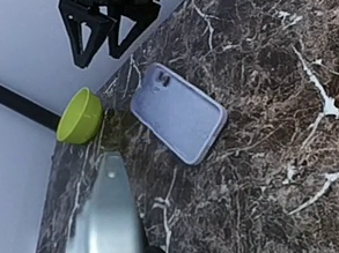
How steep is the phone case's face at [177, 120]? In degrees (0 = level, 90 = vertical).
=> 2 degrees.
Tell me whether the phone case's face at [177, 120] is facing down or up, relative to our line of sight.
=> Up.
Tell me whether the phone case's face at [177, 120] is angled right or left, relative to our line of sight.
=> Left.
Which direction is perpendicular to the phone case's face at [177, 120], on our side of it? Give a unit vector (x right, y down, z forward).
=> [-0.74, -0.44, -0.51]
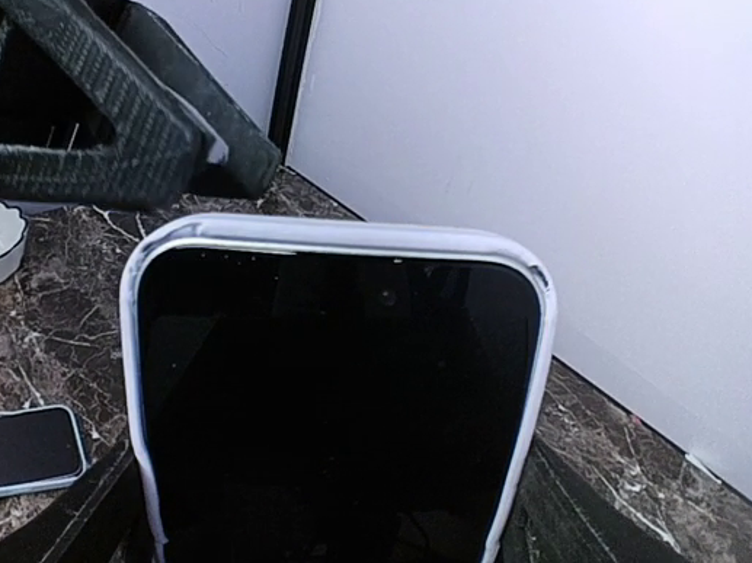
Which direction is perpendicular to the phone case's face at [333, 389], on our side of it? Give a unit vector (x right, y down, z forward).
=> [0.09, 0.25, -0.96]
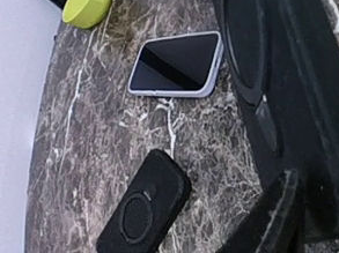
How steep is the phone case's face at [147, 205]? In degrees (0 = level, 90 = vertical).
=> 1 degree.
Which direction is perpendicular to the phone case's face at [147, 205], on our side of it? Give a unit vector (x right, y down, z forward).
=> [-0.72, -0.34, -0.60]
